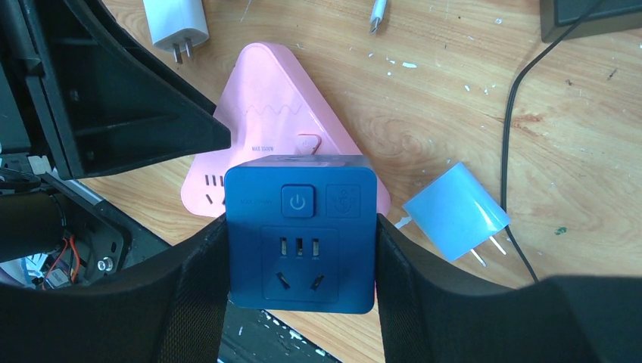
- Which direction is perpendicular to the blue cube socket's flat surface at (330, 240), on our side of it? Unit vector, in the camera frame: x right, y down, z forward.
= (-0.09, 0.10, -0.99)
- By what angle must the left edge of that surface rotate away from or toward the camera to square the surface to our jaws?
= turn it 5° toward the camera
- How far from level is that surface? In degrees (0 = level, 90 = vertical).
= 16°
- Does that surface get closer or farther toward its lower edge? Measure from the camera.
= farther
